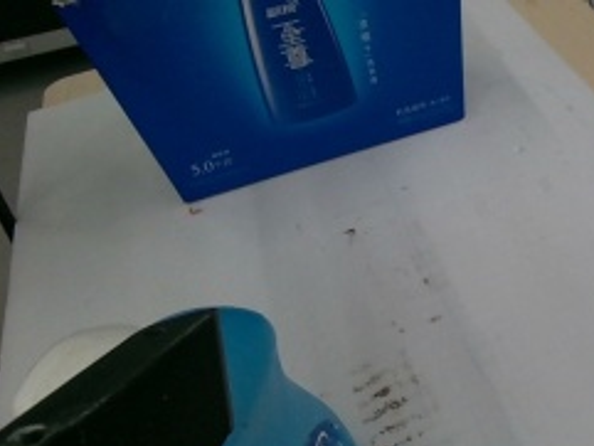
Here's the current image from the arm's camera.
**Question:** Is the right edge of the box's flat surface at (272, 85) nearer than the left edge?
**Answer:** no

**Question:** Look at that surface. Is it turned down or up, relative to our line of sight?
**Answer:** down

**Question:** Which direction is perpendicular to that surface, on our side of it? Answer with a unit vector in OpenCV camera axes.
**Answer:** [0.18, 0.69, -0.70]

